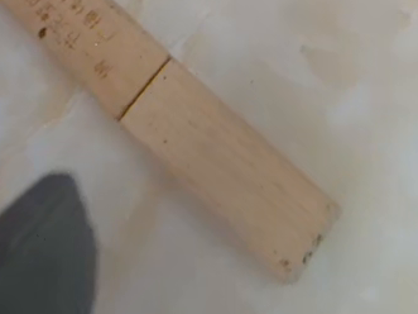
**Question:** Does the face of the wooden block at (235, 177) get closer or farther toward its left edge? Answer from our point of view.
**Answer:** farther

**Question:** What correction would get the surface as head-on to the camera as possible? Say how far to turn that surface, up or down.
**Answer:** turn it down by 6°

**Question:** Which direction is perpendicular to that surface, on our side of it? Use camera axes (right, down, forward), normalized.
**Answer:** (-0.31, -0.12, -0.94)

